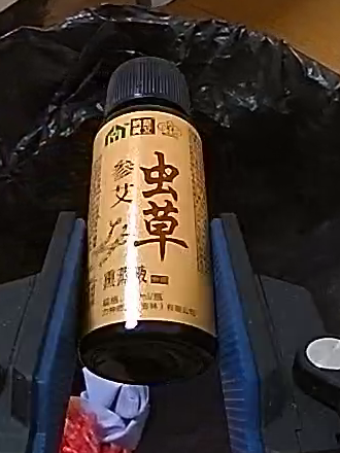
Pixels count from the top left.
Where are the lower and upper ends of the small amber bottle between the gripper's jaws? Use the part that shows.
(148,383) and (149,57)
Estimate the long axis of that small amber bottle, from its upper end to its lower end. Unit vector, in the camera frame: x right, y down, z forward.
x=0.02, y=0.82, z=-0.57
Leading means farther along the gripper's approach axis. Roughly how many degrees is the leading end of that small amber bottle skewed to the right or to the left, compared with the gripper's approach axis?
0 deg
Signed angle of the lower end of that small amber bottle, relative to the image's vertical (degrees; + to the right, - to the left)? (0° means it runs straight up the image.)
0
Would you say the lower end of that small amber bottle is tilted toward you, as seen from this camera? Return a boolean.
True
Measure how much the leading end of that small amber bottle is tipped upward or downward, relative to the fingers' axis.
27 deg up
